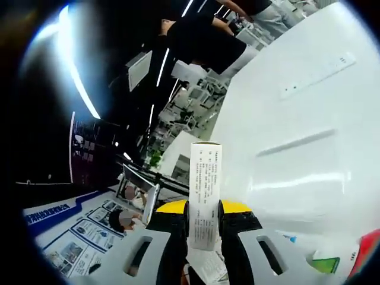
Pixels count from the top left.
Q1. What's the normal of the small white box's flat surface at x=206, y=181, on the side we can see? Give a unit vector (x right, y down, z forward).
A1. (-0.19, -0.17, -0.97)

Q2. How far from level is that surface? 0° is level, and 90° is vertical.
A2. 64 degrees

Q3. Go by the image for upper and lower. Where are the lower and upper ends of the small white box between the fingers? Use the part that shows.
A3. x=202, y=250 and x=207, y=141

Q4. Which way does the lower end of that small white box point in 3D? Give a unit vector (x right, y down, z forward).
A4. (-0.05, 0.99, -0.14)

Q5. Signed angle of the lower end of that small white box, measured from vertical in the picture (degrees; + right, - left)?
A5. -2

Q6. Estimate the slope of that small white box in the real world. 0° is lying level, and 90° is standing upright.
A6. 22 degrees

